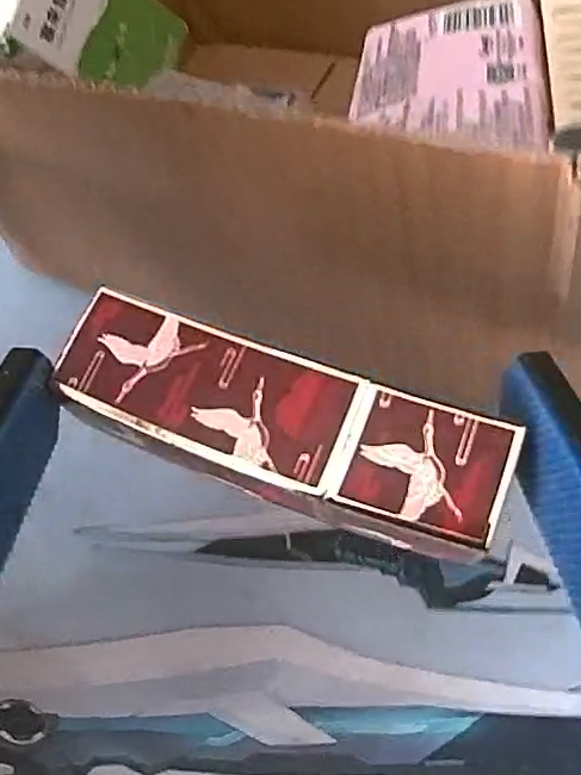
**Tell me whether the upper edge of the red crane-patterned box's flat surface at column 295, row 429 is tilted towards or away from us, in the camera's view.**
Away from us.

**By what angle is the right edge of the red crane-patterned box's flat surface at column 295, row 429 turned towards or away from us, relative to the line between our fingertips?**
6 degrees towards us.

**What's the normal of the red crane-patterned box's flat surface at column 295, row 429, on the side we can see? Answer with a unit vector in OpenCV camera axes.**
[-0.09, -0.37, -0.93]

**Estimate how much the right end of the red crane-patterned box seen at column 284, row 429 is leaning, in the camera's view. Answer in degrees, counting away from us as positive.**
-13

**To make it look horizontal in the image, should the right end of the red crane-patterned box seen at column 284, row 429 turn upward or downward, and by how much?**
Turn it 20 degrees upward.

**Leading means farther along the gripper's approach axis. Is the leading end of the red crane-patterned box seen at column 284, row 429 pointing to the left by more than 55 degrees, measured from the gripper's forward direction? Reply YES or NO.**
YES

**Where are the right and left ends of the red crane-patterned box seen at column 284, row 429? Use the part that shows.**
column 507, row 501 and column 65, row 340

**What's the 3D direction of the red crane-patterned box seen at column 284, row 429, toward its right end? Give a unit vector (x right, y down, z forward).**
[0.92, 0.33, -0.22]

